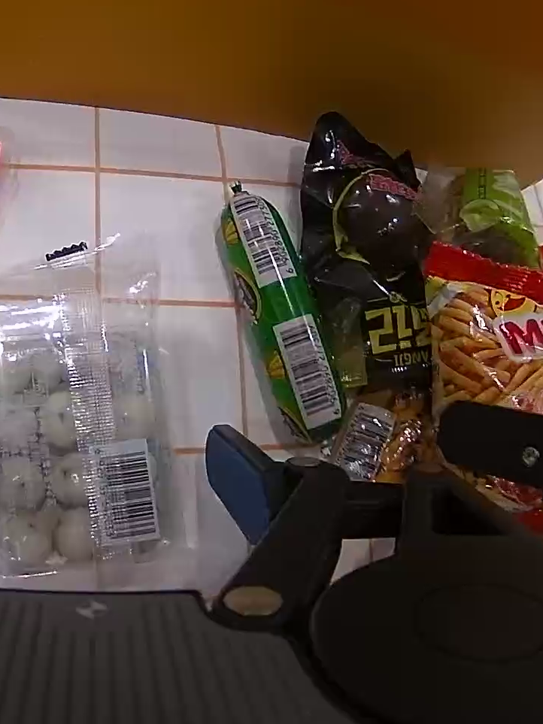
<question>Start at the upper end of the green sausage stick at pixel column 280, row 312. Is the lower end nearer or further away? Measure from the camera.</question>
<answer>Nearer.</answer>
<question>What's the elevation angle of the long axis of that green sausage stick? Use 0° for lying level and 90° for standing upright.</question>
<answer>2°.</answer>
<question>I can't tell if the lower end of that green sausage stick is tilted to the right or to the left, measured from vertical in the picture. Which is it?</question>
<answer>To the right.</answer>
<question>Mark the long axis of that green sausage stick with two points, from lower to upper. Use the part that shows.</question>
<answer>column 321, row 441 and column 233, row 185</answer>
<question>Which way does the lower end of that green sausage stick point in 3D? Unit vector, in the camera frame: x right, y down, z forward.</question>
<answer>(0.31, 0.94, -0.11)</answer>
